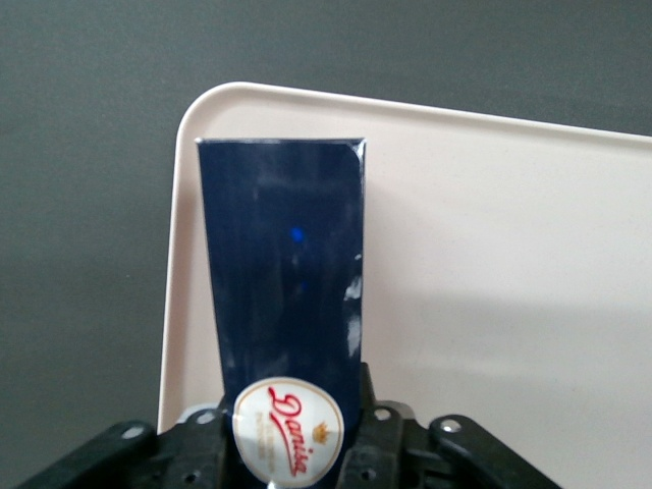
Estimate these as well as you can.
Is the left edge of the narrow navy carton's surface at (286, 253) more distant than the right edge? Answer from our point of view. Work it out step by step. Normal (right, down, forward): (-0.09, 0.24, -0.97)
Result: yes
